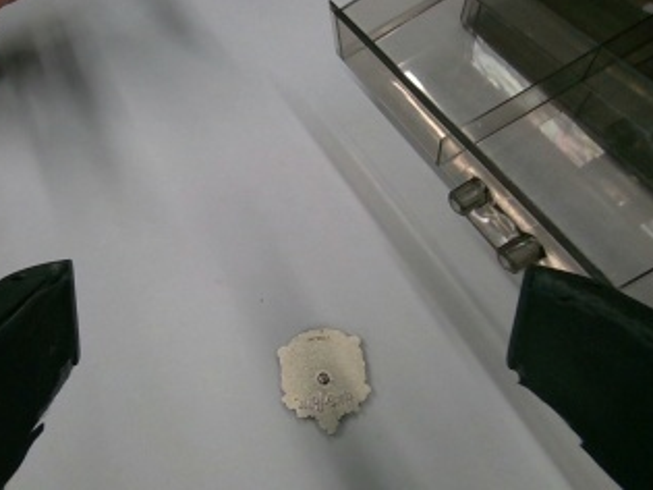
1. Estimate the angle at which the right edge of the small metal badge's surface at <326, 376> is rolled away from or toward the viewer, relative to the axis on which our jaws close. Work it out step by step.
Normal (right, down, forward): [-0.10, -0.45, -0.89]
Line between the fingertips: [0.98, 0.01, 0.18]
Result: 15 degrees toward.
